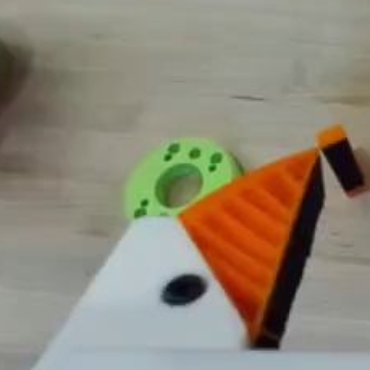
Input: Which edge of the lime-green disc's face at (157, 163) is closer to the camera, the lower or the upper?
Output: lower
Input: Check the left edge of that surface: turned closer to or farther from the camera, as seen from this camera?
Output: farther
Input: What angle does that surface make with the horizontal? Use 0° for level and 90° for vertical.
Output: 1°
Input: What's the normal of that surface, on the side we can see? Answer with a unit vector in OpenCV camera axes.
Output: [-0.43, -0.38, -0.82]
